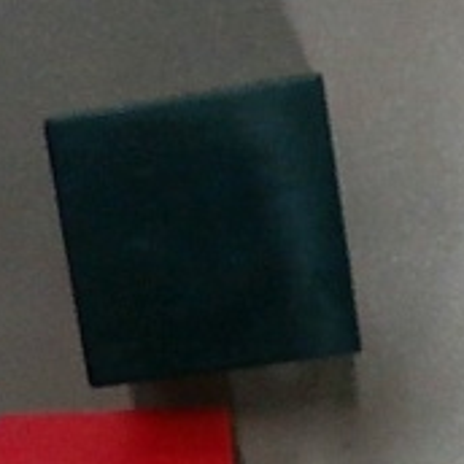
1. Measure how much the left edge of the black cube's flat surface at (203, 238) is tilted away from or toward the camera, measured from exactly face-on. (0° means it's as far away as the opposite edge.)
Away from the camera by 4°
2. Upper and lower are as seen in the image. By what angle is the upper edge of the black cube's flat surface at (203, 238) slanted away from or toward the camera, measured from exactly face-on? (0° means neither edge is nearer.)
Toward the camera by 10°
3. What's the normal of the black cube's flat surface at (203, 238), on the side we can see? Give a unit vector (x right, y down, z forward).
(-0.04, 0.16, -0.99)
